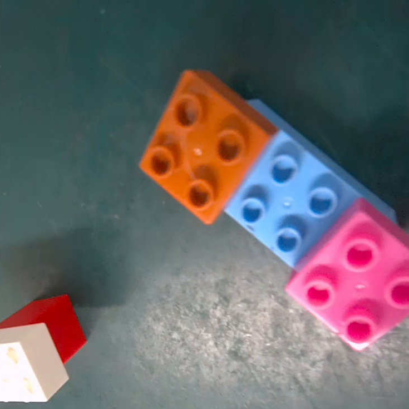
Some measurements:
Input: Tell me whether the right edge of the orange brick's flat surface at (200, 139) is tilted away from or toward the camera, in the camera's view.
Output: toward the camera
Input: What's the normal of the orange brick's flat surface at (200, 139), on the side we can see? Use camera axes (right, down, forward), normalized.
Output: [-0.27, 0.15, -0.95]
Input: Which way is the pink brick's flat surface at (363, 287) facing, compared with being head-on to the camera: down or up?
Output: down
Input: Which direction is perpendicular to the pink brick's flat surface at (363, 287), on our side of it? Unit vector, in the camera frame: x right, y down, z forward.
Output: [-0.27, 0.13, -0.95]
